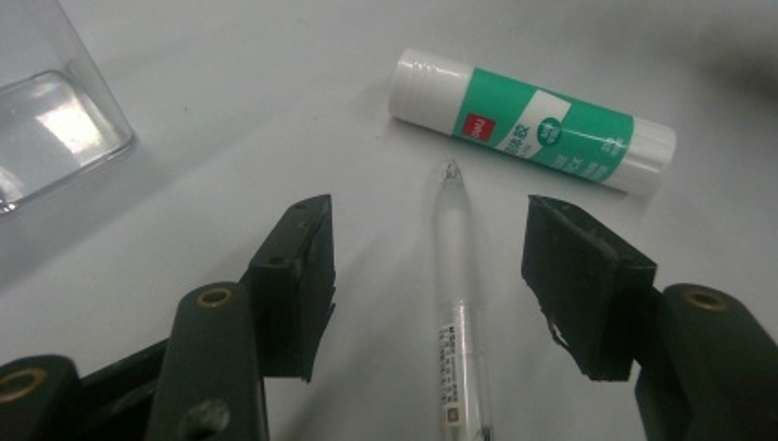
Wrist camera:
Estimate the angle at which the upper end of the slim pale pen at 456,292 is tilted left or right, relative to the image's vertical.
4° left.
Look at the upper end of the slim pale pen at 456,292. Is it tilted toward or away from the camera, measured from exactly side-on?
Away.
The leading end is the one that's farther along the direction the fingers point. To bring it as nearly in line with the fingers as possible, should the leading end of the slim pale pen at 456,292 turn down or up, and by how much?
Turn it 37° down.
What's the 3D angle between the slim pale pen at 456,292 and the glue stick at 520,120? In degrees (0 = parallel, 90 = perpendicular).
73°.
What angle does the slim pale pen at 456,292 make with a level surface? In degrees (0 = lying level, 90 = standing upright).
2°.
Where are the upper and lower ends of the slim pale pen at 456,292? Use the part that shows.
447,161 and 466,440
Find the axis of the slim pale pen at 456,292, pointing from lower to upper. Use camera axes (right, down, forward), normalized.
[0.03, -0.82, 0.58]
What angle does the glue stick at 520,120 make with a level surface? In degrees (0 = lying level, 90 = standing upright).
2°.
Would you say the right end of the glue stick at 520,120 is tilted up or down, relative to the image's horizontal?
Down.
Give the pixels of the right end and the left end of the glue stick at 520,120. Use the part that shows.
665,168 and 393,77
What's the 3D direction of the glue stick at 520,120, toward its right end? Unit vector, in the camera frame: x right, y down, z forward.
[0.94, 0.34, -0.08]
